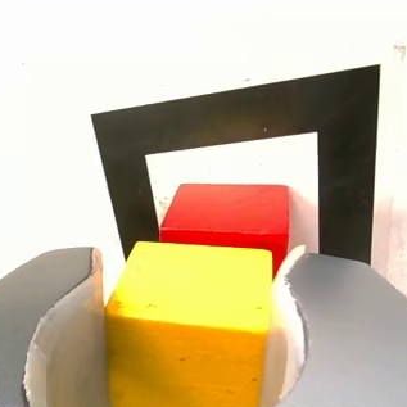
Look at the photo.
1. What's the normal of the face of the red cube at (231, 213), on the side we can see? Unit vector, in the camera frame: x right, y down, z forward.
[-0.02, -0.92, -0.38]
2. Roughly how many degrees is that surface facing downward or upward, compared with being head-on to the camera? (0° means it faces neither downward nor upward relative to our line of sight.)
66° upward
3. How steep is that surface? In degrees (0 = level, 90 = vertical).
89°
